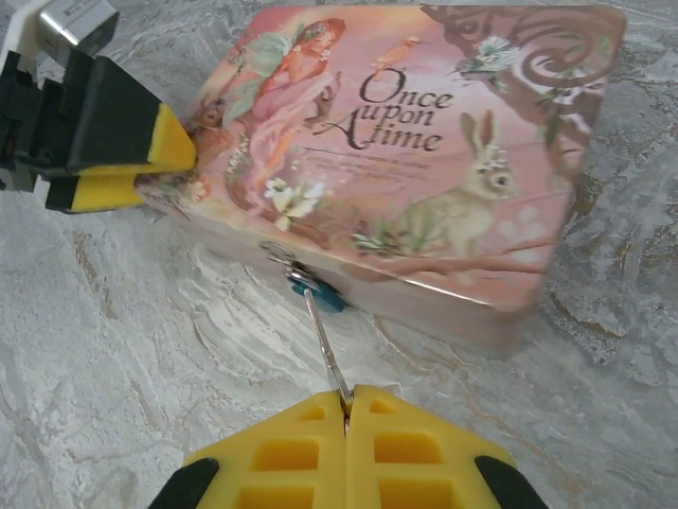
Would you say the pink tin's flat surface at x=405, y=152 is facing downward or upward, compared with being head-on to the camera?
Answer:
up
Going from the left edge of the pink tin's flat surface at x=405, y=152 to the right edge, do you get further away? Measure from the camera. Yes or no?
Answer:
no
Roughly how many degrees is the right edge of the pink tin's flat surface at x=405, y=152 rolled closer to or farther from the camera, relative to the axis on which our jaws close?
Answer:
closer by 17 degrees
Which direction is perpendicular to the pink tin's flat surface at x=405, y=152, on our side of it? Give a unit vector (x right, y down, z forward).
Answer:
(-0.31, -0.43, -0.84)
